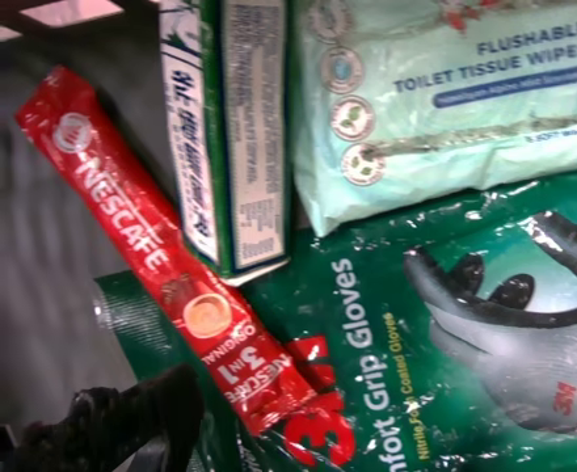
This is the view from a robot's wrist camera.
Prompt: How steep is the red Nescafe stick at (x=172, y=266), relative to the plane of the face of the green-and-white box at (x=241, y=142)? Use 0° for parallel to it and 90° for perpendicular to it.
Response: 50 degrees

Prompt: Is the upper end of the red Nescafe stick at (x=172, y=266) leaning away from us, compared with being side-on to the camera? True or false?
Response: true

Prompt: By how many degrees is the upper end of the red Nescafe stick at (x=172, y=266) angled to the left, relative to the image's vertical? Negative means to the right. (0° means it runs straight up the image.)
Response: 37

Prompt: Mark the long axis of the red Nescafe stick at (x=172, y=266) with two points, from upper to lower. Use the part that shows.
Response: (x=28, y=76) and (x=288, y=417)

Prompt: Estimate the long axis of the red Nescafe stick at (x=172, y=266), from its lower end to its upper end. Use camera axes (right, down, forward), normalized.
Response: (-0.57, -0.81, 0.13)

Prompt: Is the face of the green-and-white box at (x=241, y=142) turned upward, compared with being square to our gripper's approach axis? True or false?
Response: false

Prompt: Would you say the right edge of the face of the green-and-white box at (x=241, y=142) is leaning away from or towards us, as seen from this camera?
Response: away

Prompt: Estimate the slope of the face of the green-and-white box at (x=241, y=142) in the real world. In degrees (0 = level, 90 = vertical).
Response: 55 degrees

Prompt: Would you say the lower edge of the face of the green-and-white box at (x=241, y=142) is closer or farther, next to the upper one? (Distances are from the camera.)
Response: farther

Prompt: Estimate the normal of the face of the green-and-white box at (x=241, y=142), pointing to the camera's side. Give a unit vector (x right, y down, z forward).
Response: (0.49, 0.48, -0.73)

